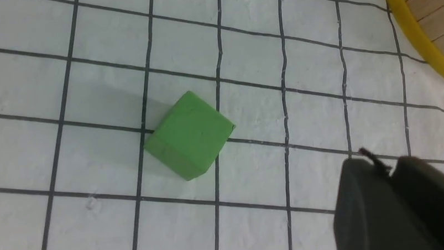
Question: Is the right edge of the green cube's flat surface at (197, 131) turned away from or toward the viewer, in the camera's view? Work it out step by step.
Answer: Normal (right, down, forward): [0.34, -0.24, -0.91]
Result: away from the viewer

